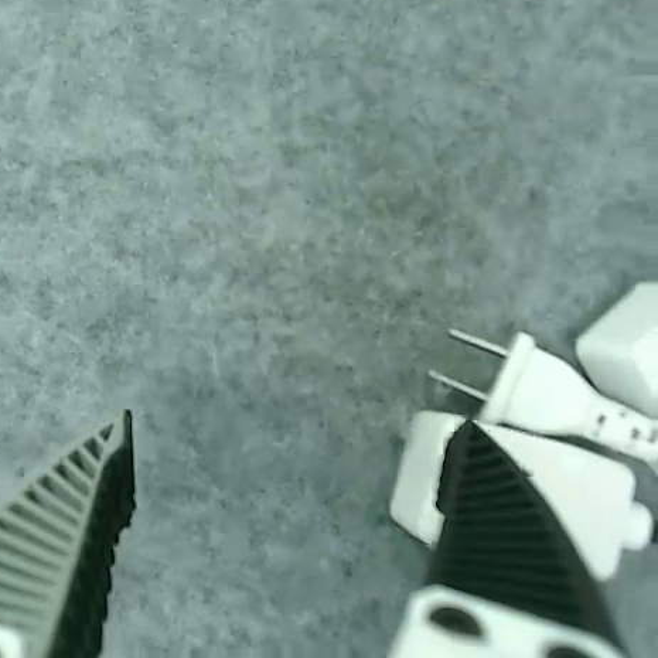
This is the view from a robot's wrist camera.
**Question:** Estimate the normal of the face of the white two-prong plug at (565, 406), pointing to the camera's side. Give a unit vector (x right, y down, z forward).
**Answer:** x=0.03, y=-0.17, z=-0.98

